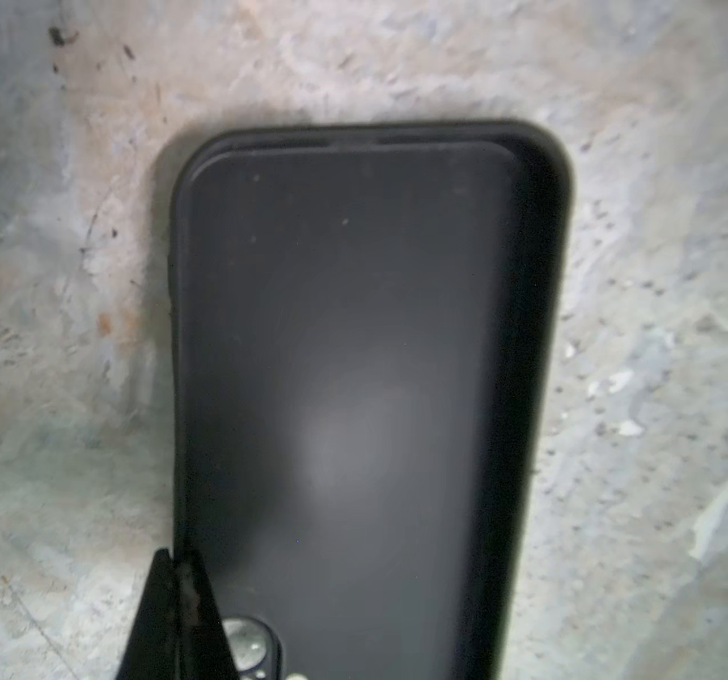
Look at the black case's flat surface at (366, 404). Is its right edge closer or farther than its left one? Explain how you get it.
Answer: Normal (right, down, forward): x=0.37, y=0.27, z=-0.89
Result: farther
